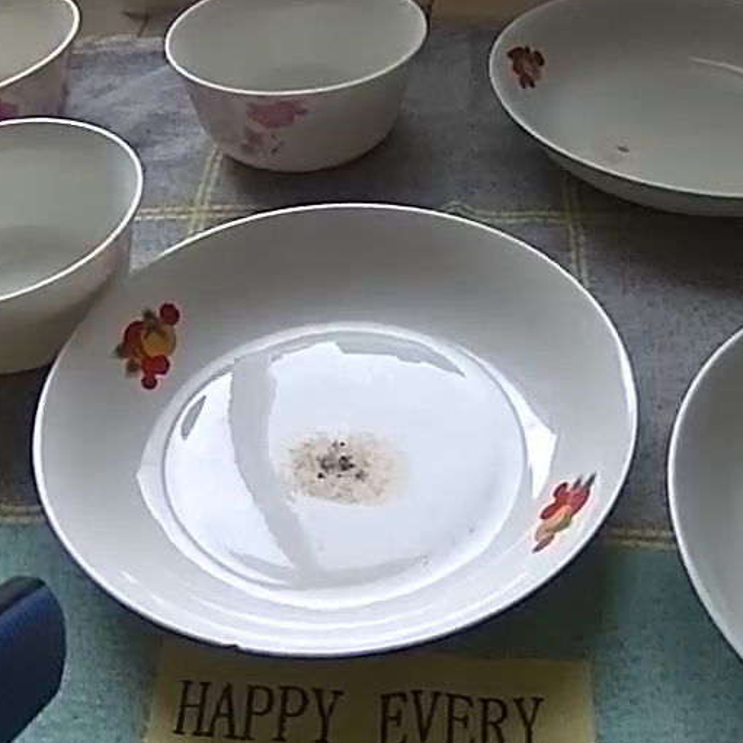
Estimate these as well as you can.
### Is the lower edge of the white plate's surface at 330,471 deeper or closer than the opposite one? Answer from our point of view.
closer

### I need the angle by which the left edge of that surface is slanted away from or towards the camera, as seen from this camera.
6 degrees away

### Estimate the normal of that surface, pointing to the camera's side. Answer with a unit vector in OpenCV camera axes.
(-0.05, -0.70, -0.72)

